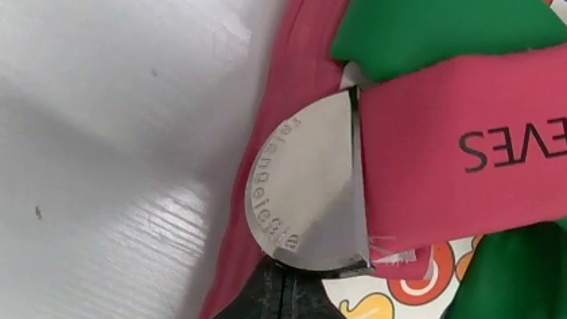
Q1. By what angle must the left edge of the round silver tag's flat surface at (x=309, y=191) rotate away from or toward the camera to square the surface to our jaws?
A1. turn it 11 degrees toward the camera

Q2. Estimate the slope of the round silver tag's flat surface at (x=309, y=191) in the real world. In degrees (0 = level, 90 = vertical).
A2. 53 degrees

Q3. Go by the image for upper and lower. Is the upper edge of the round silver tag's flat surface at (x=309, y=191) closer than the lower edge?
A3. no

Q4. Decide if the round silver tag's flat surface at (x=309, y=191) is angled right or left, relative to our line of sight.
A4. left

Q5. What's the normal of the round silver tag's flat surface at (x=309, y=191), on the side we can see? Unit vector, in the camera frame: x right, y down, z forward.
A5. x=-0.23, y=-0.38, z=-0.89

